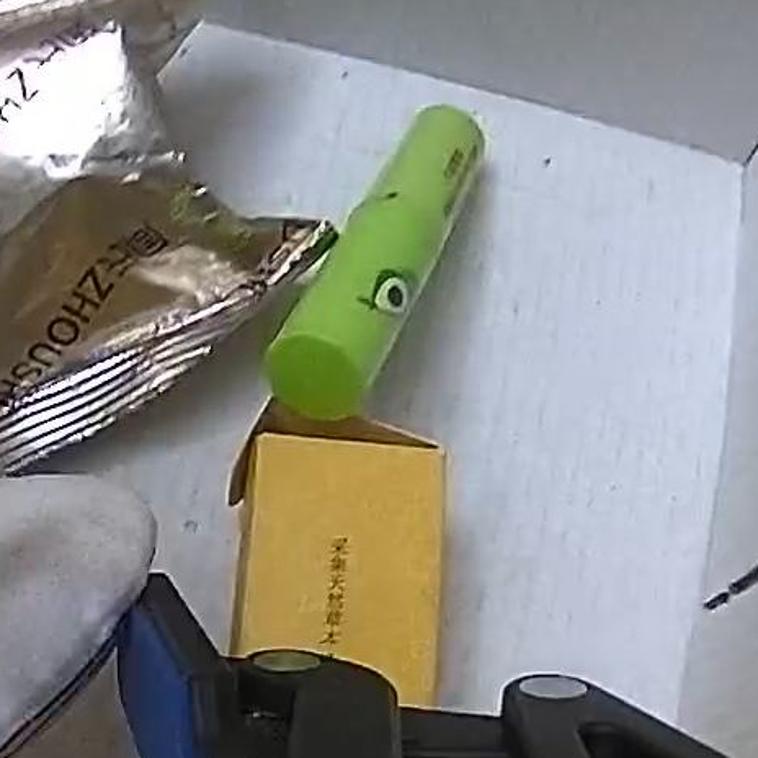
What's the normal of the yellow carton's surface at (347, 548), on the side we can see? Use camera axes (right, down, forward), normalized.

x=0.15, y=-0.34, z=-0.93

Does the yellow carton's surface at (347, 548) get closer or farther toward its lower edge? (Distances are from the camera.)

closer

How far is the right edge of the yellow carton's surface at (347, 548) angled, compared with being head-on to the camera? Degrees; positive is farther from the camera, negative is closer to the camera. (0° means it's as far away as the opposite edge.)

8

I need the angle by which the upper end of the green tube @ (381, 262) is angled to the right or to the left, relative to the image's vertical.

right by 30 deg

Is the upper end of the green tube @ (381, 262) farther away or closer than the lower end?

farther away

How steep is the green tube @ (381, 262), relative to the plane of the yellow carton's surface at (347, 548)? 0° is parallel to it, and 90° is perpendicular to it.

14 deg

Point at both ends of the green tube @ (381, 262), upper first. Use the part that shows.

(465, 113) and (293, 411)

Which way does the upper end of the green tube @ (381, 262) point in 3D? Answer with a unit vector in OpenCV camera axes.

x=0.40, y=-0.71, z=0.59

